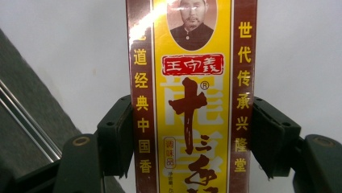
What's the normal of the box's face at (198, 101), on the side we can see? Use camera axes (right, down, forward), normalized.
x=-0.01, y=0.19, z=-0.98
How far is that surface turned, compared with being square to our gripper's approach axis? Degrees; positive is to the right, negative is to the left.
-1
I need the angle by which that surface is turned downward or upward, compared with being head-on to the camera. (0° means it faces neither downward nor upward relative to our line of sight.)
Down by 13 deg
